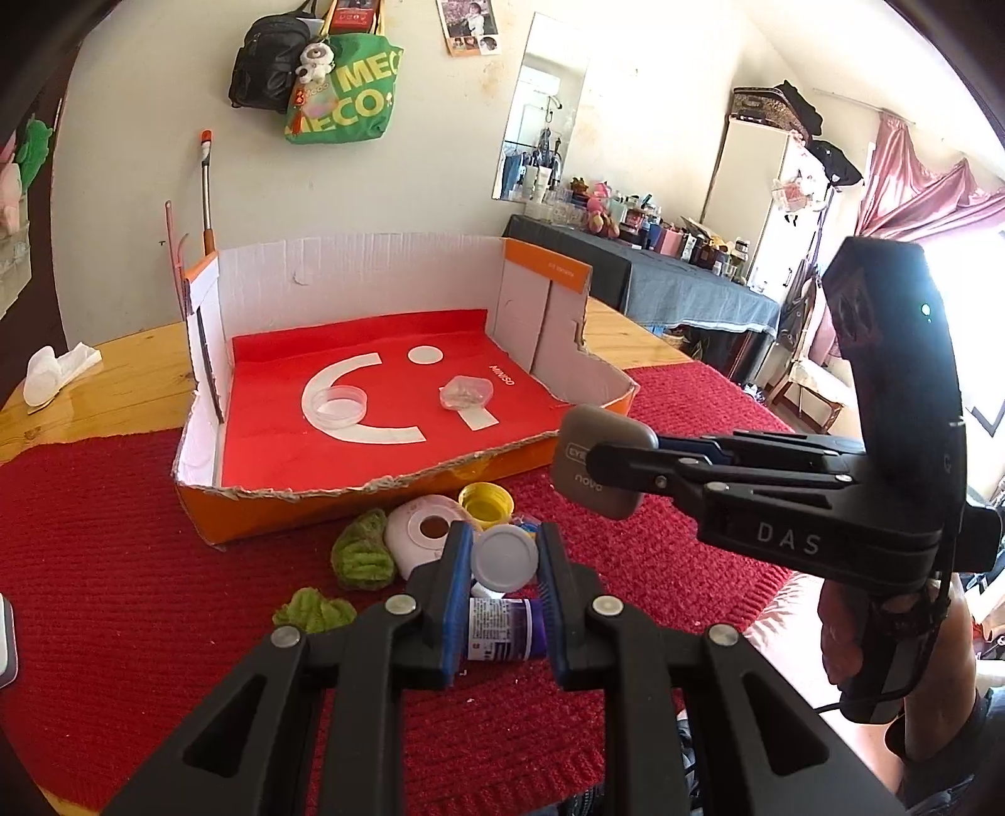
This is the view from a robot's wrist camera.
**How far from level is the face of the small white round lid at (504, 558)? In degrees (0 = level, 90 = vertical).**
40 deg

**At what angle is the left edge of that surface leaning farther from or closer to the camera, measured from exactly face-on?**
farther by 4 deg

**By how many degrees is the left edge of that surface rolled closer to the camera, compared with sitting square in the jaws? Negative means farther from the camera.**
-5

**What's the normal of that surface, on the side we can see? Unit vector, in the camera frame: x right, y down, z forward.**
(-0.08, -0.31, -0.95)

